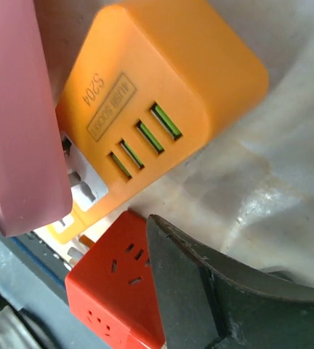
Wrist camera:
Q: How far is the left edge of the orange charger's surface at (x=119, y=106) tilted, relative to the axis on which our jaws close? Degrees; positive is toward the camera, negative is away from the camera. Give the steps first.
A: Normal (right, down, forward): (-0.60, 0.50, -0.63)
Line between the fingertips: (0.97, 0.01, 0.24)
Result: -47
